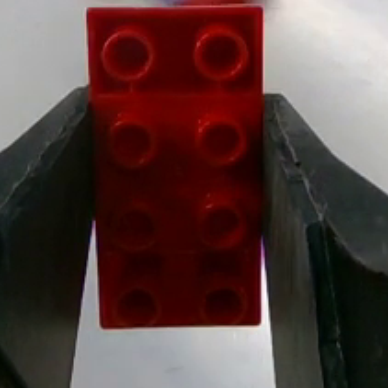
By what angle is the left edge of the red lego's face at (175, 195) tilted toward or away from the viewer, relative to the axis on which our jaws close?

2° toward

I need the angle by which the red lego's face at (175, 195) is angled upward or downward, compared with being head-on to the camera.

21° down

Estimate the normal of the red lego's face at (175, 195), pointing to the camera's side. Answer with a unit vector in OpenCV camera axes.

(0.01, 0.35, -0.94)

